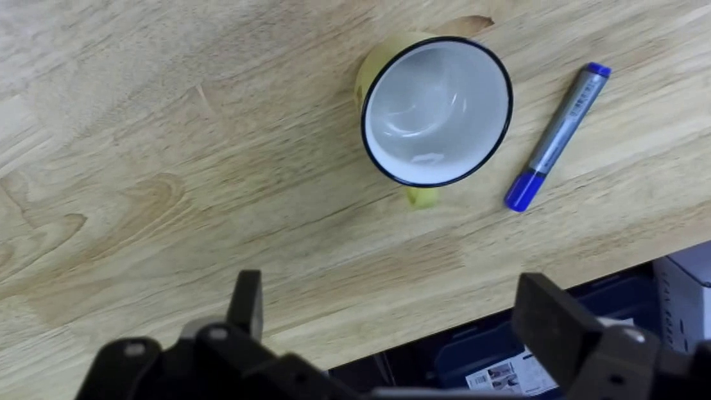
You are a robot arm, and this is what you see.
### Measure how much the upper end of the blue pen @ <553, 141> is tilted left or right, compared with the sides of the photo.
right by 31°

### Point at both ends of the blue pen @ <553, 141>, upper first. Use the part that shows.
<600, 64> and <512, 209>

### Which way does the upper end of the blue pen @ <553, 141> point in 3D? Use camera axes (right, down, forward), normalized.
x=0.35, y=-0.86, z=-0.37

